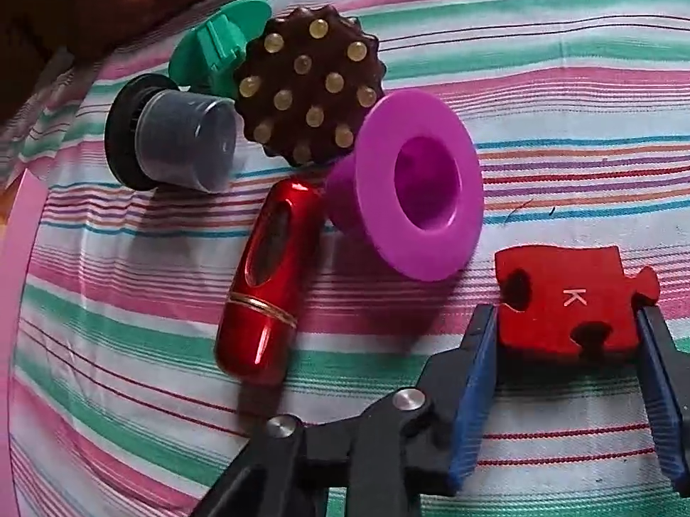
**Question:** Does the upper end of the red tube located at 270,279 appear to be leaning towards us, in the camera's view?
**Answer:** no

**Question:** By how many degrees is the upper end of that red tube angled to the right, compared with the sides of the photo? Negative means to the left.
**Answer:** 16

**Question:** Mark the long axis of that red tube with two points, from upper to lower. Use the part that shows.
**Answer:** 304,179 and 246,382

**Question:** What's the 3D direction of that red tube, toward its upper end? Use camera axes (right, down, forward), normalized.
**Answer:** (0.26, -0.90, 0.34)

